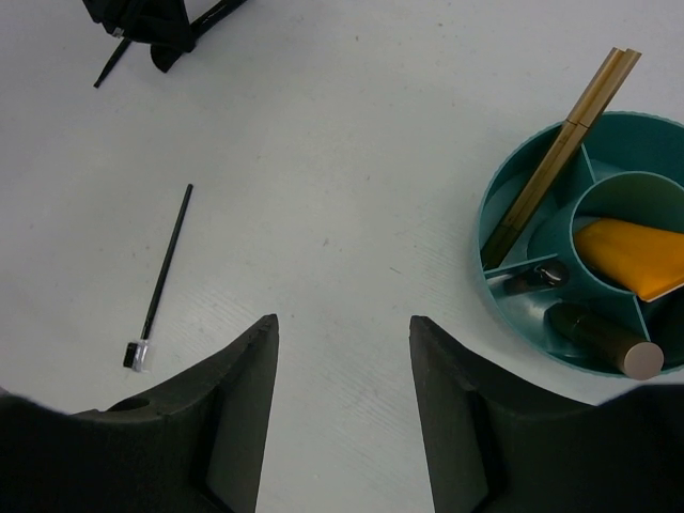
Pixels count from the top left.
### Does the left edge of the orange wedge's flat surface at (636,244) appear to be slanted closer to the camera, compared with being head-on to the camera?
nope

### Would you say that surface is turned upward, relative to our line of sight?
yep

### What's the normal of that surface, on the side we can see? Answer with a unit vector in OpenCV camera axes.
x=-0.59, y=-0.76, z=-0.27

